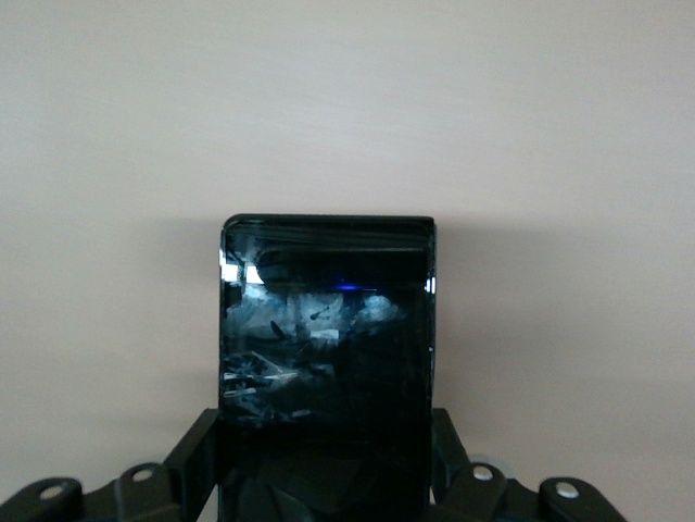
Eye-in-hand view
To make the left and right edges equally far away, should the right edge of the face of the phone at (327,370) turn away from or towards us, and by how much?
Turn it 4° away from us.
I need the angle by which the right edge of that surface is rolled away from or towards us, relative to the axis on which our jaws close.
1° towards.
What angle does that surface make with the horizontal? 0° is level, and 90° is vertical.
12°.
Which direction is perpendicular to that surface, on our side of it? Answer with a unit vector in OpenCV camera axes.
(-0.03, -0.02, -1.00)
